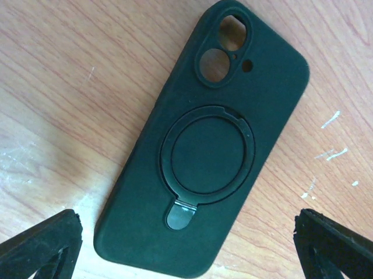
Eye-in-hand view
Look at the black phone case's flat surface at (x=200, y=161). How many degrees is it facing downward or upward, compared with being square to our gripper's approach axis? Up by 12 degrees
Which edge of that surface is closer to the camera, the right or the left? Left
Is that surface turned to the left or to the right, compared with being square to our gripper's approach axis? Right
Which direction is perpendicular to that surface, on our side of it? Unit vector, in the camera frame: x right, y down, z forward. [0.31, 0.21, -0.93]
